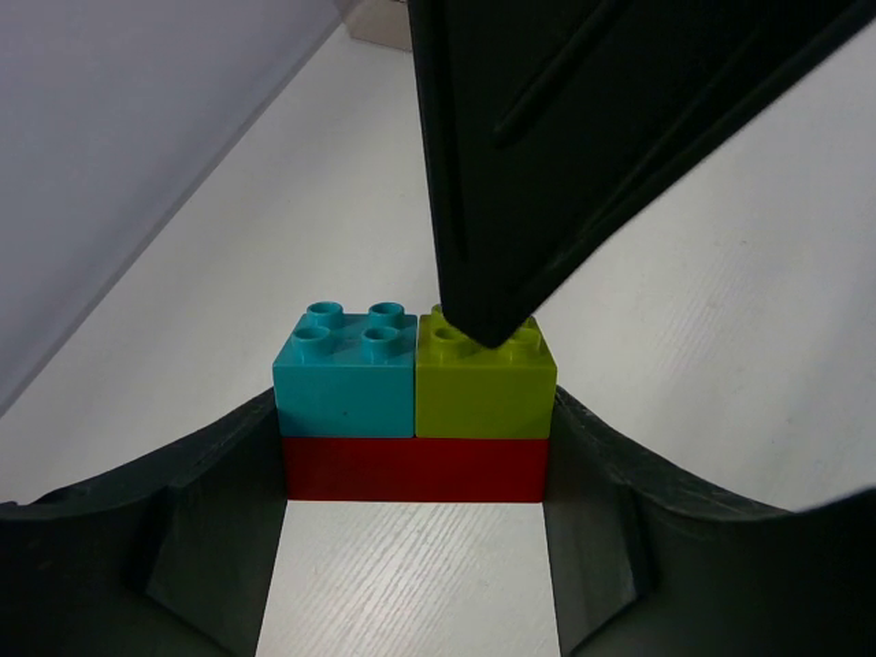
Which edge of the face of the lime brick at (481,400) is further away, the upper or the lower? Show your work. Normal (right, down, forward): [0.02, 0.37, -0.93]
Result: lower
